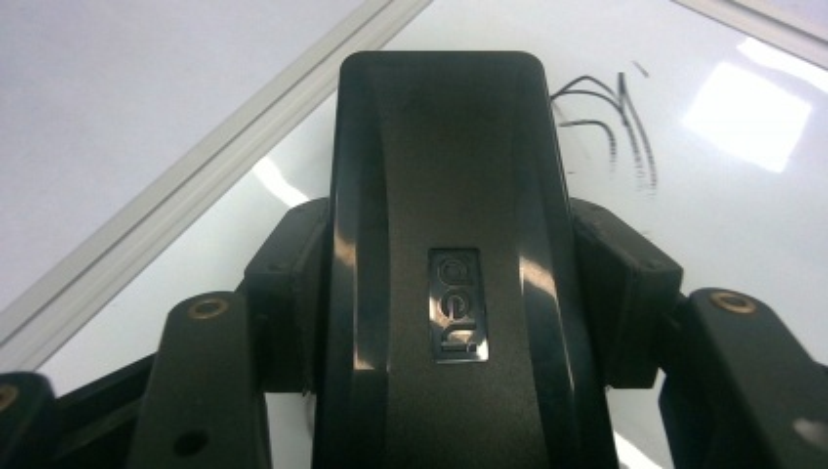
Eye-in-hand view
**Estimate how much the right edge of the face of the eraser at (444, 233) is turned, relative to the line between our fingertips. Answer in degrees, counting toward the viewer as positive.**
1

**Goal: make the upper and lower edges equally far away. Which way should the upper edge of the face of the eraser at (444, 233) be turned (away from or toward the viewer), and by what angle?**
Turn it 18° toward the viewer

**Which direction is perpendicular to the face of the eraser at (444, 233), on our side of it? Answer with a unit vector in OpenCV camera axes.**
(0.00, -0.31, -0.95)

